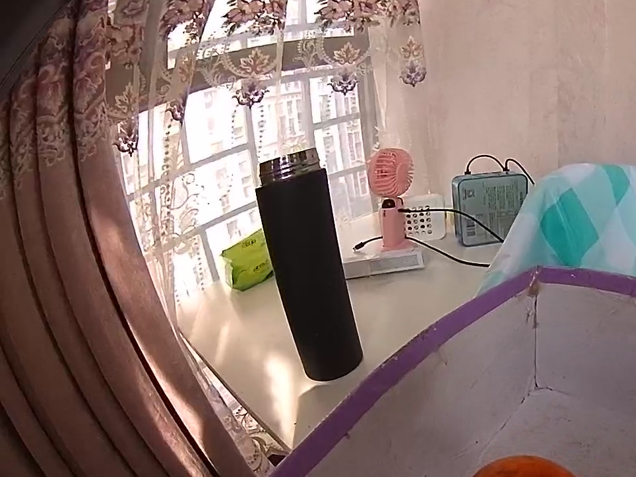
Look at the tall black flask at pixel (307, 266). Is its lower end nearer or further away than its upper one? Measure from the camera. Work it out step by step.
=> Ends: lower (338, 379); upper (287, 153)
Axis, upper to lower (right, down, forward): (0.23, 0.95, 0.20)
Result: Further away.
